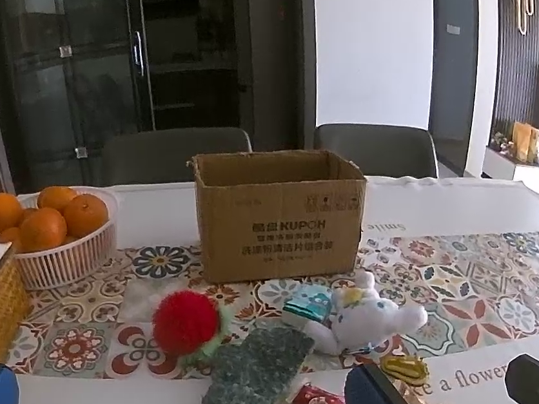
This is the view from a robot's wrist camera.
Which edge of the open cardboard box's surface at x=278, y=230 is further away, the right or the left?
the right edge
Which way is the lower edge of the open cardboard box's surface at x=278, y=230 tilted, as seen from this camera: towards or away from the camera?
away from the camera
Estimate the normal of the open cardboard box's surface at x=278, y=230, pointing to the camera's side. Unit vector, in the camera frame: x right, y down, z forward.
[0.21, 0.43, -0.88]
